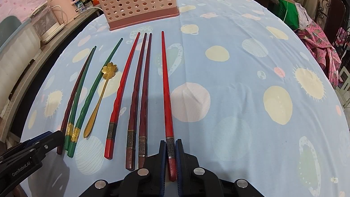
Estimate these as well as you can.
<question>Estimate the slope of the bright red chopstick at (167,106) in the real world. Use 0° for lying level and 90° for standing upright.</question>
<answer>2 degrees.</answer>
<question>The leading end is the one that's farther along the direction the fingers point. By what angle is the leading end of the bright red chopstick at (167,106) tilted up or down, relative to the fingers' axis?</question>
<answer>Up by 43 degrees.</answer>
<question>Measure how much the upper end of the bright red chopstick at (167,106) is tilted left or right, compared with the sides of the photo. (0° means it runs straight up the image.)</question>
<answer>Left by 4 degrees.</answer>
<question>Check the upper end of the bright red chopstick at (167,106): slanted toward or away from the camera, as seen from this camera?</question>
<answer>Away.</answer>
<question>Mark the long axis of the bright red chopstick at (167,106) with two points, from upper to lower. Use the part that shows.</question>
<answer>(162,31) and (173,181)</answer>
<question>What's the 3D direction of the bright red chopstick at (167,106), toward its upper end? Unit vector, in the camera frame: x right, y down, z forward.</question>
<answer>(-0.09, -0.79, 0.61)</answer>
